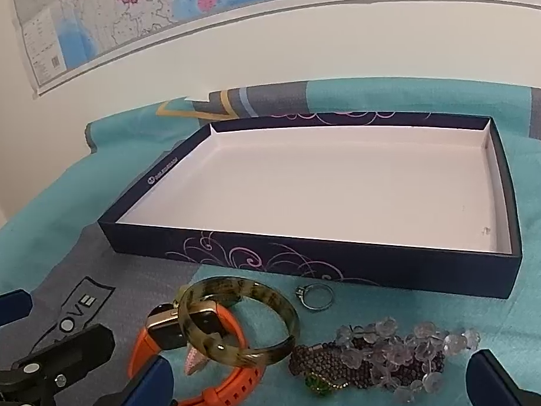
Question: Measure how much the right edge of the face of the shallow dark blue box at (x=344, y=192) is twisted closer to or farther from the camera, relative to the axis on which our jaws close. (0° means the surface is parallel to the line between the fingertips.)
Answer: closer by 9 deg

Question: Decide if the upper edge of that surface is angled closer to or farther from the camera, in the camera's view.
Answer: farther

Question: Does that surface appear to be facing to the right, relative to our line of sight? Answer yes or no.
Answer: no

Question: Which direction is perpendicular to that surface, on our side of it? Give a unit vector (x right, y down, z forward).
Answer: x=-0.24, y=-0.81, z=-0.54

